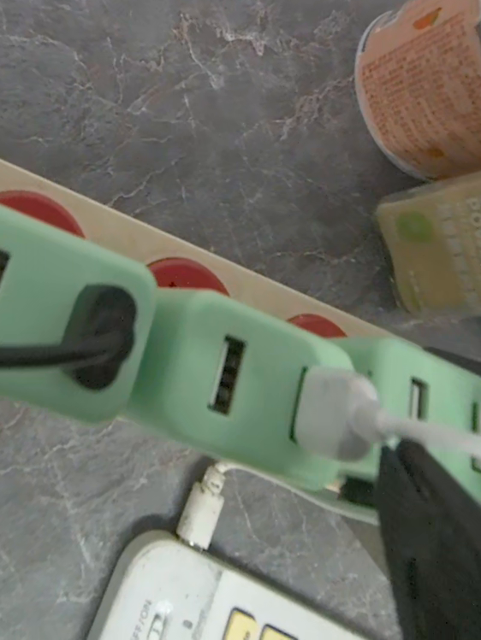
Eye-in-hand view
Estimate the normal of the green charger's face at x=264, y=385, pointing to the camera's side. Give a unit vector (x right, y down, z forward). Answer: (0.46, 0.05, -0.89)
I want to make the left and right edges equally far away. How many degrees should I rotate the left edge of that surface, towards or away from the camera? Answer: Turn it 30 deg away from the camera
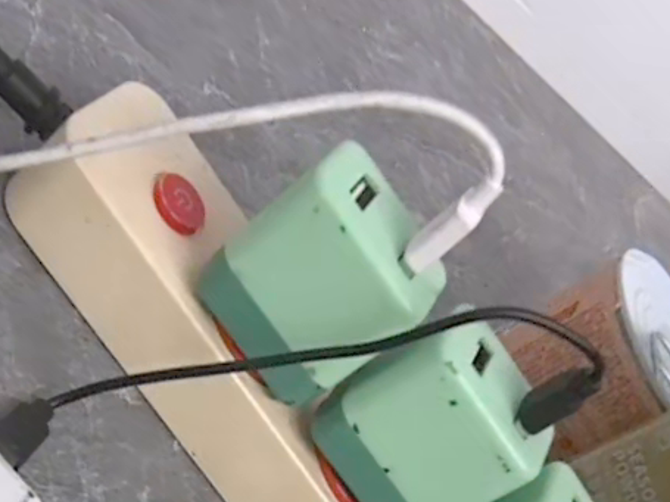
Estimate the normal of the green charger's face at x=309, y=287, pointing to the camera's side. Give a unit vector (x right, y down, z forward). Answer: (-0.27, 0.35, -0.90)
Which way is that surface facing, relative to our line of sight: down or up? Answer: Down
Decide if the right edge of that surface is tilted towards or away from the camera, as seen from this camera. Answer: Towards
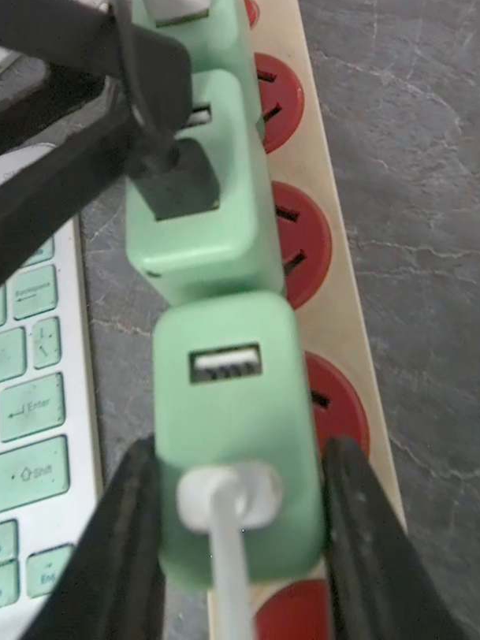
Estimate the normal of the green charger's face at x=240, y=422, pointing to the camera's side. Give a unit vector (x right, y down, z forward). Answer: (-0.10, -0.23, -0.97)
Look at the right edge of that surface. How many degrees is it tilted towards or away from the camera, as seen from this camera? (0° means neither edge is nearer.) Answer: 6 deg towards
